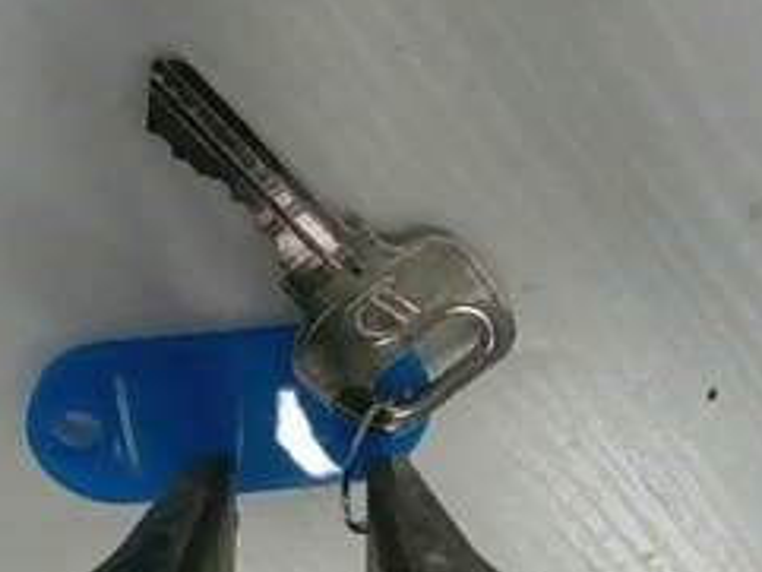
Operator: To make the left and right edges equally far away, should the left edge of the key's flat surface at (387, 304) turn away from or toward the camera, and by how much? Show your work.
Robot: Normal (right, down, forward): x=0.16, y=0.42, z=-0.89
Result: turn it 10° away from the camera
